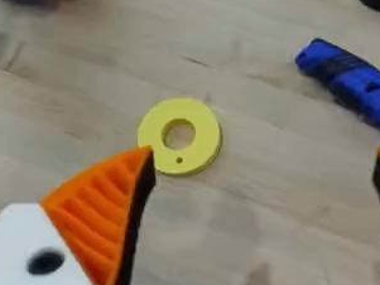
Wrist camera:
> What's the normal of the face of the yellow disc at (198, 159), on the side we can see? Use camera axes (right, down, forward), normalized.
x=-0.18, y=-0.37, z=-0.91
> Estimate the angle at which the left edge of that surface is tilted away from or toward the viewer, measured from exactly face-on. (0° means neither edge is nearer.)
Away from the viewer by 10°
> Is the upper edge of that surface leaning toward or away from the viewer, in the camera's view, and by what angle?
Away from the viewer by 20°
